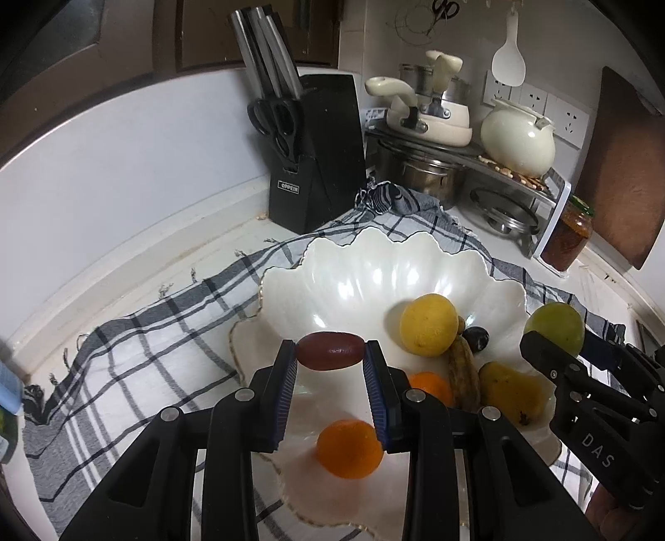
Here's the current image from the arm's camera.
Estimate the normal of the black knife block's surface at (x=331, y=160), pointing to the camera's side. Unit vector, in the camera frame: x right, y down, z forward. x=0.76, y=0.47, z=-0.45
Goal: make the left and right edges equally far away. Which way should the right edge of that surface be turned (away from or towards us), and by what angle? Turn it towards us by 51°
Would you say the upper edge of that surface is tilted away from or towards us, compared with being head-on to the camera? Towards
